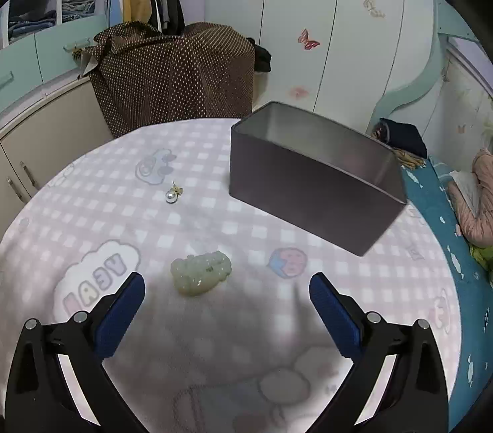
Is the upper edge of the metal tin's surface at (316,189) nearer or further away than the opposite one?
Nearer.
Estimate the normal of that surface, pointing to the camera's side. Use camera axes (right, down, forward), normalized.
(-0.46, 0.65, -0.60)
